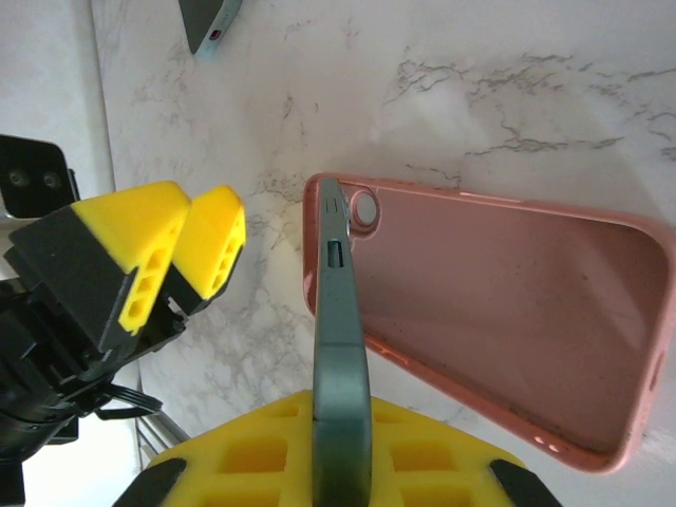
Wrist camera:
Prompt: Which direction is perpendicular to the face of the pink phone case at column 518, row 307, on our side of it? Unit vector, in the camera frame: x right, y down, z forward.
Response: [-0.78, 0.10, -0.62]

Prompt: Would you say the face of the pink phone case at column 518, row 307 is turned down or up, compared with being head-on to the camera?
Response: down

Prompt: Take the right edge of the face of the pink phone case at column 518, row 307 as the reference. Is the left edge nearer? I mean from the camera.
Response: no

